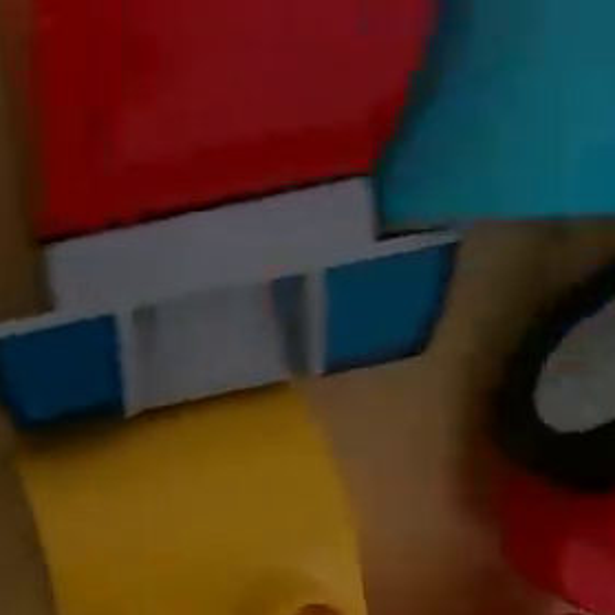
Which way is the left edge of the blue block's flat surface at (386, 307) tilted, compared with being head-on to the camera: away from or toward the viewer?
Toward the viewer
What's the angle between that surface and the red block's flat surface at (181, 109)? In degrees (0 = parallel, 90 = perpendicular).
11°
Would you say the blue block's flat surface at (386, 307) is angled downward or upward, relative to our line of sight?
Downward
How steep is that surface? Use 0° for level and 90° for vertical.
8°
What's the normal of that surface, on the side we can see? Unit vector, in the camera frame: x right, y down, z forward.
(0.46, 0.20, -0.86)
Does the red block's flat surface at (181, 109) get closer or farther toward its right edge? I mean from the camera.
Farther
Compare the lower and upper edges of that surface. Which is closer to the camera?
The upper edge
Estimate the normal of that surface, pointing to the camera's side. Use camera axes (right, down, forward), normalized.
(0.35, 0.35, -0.87)
